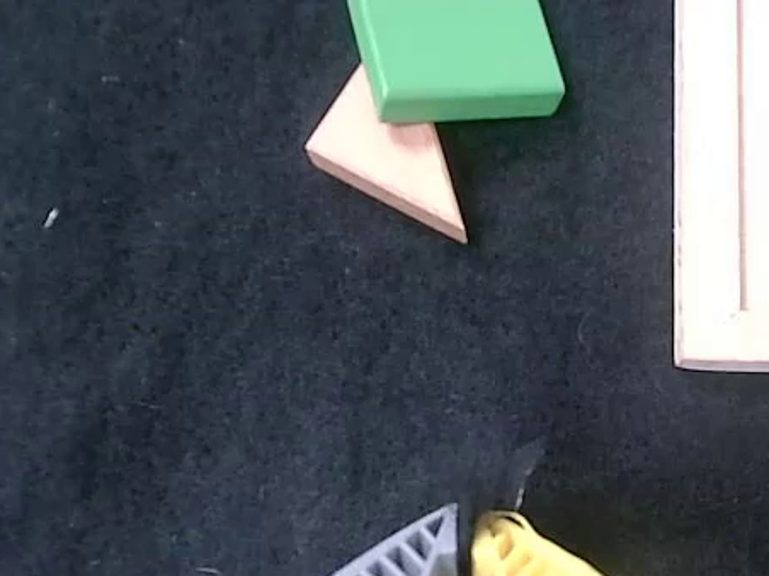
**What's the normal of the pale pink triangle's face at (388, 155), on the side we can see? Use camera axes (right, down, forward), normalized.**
x=-0.18, y=-0.20, z=-0.96

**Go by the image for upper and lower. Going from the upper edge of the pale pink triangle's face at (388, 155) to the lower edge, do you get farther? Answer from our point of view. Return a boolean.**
False

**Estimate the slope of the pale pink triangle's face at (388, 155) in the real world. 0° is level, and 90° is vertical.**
3 degrees.

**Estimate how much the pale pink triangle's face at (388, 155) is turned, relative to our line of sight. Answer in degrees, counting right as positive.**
-10

